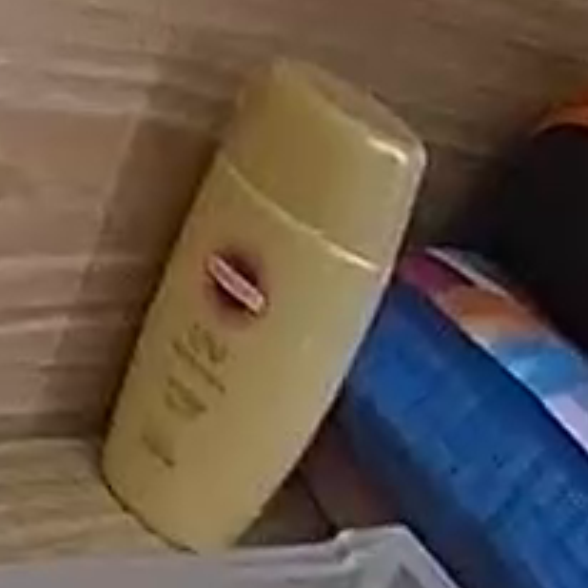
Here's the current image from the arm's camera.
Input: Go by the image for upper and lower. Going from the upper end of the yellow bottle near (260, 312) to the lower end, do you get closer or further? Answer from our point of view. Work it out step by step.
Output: Ends: lower (154, 532); upper (359, 90)
Axis, upper to lower (right, down, forward): [-0.42, 0.83, 0.36]
Result: Further
